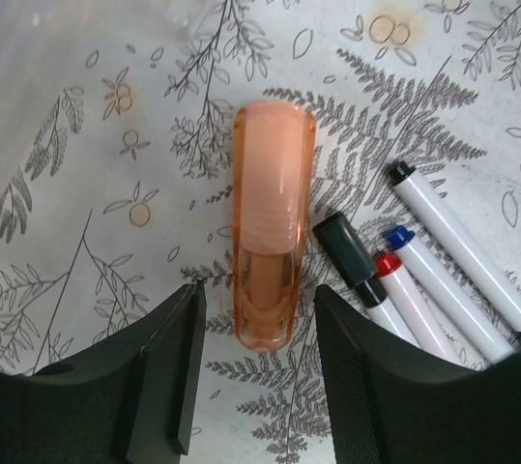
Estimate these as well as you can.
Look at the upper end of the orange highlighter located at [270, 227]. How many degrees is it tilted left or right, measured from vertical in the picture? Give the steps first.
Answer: Ends: upper [279, 101]; lower [261, 351]
Result: right by 4°
